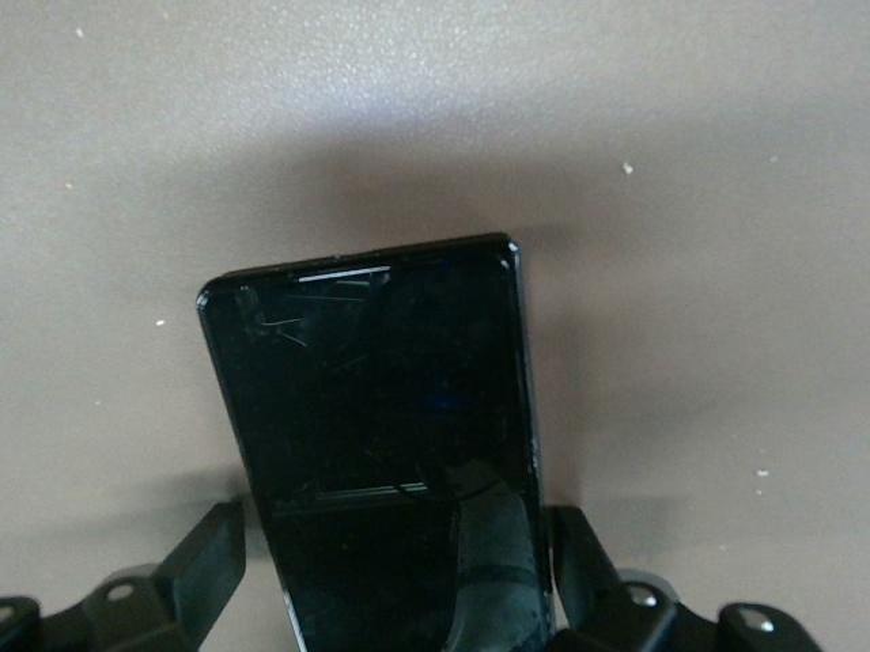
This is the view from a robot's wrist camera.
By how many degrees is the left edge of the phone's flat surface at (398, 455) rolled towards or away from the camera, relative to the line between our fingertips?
3° away
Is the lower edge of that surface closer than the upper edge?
nope
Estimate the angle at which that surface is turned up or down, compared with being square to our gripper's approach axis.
11° down
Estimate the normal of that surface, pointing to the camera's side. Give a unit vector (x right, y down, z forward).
[-0.04, 0.30, -0.95]
